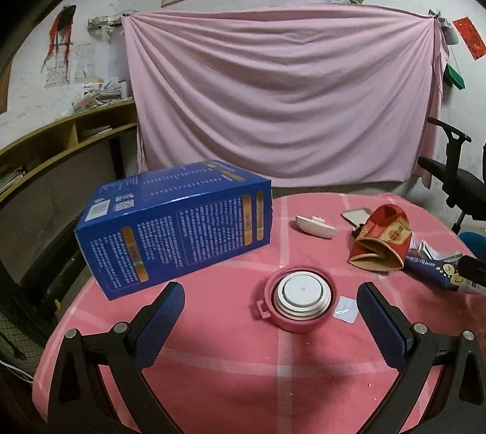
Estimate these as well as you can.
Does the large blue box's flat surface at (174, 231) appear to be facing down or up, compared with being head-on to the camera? Down
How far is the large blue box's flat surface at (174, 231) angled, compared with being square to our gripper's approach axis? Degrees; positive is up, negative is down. -12
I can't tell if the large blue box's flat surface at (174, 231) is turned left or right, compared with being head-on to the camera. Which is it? Right
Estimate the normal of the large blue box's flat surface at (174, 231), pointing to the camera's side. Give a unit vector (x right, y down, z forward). x=0.48, y=0.34, z=-0.81
